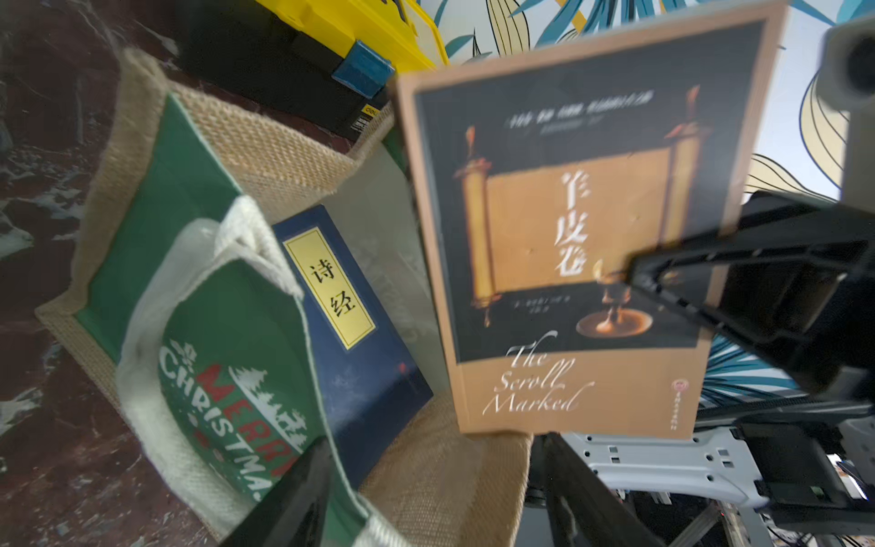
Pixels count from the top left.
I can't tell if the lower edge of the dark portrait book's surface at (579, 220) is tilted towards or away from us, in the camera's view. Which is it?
Away.
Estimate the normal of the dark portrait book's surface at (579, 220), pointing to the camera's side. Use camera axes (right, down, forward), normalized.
(-0.05, 0.41, -0.91)
